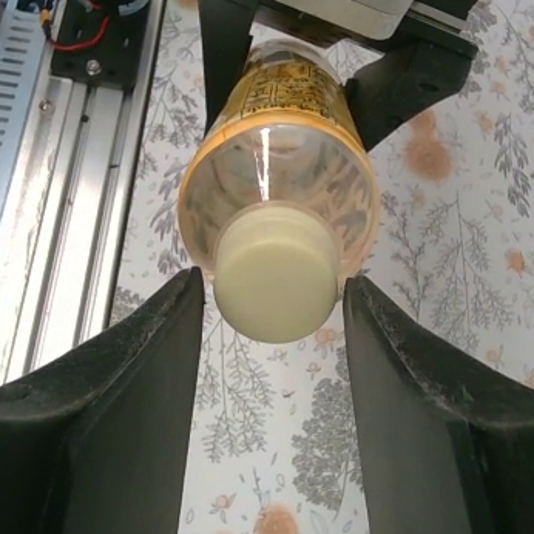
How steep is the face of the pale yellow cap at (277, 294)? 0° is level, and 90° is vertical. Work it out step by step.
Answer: Normal (right, down, forward): (-0.02, 0.43, -0.90)
Up: (0.19, -0.27, -0.94)
Result: 43°.
